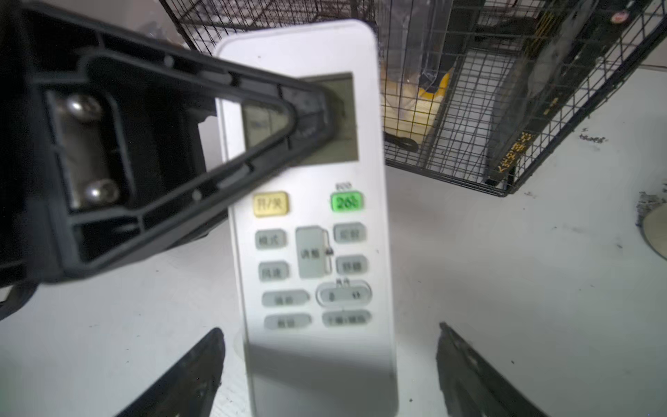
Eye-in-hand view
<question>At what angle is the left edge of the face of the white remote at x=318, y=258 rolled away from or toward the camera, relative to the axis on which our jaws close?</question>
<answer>Away from the camera by 3°.</answer>
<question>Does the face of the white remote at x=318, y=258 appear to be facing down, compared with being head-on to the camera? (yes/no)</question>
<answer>Yes.</answer>
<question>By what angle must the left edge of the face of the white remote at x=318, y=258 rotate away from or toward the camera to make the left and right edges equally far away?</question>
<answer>Turn it toward the camera by 6°.</answer>
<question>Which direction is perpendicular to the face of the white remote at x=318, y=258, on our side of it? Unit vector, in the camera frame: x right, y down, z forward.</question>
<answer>(-0.03, 0.07, -1.00)</answer>
